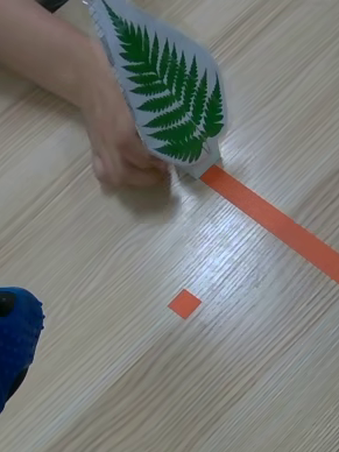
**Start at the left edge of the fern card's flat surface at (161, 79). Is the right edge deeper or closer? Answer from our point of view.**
Deeper

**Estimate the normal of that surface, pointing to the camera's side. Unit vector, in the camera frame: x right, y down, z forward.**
(0.42, 0.35, -0.84)

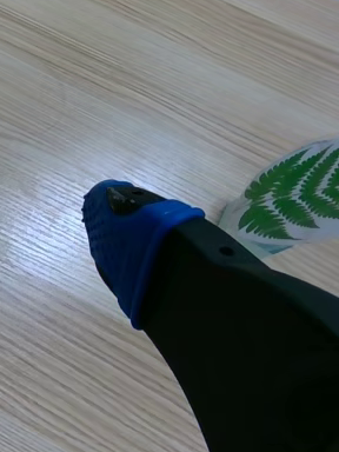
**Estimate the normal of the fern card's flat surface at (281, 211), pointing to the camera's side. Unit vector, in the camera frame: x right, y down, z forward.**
(-0.58, -0.60, -0.55)

